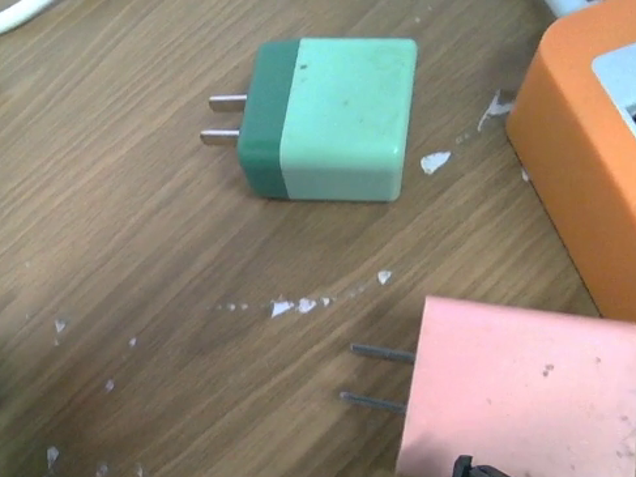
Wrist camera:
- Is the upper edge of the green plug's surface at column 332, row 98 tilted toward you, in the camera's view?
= Nope.
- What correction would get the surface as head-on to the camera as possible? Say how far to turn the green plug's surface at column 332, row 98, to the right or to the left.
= Turn it 6° to the right.
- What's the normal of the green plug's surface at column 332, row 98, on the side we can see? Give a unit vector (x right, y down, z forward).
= x=-0.08, y=-0.40, z=-0.91
